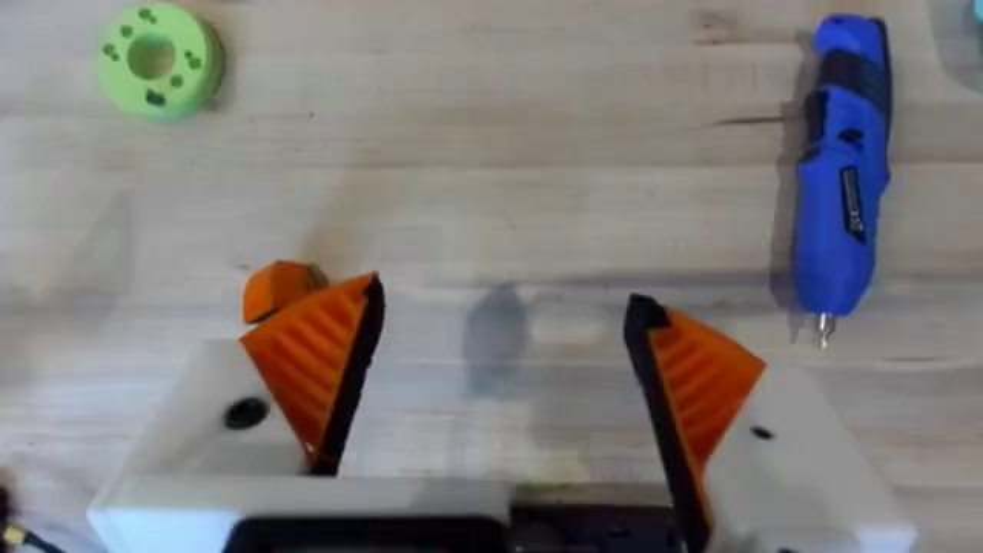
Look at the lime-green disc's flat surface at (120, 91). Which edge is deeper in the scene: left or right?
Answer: The left edge
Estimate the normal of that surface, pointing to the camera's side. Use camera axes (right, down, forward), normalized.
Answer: x=-0.08, y=-0.07, z=-0.99
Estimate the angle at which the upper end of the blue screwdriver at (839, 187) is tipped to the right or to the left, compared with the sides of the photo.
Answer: 7° to the right
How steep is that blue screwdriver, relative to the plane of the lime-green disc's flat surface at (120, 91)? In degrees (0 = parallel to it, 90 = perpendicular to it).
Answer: 1°
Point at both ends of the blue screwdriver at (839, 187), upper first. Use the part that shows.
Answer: (861, 11) and (819, 347)
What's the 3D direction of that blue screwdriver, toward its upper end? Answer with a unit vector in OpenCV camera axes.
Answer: x=0.16, y=-0.99, z=0.05
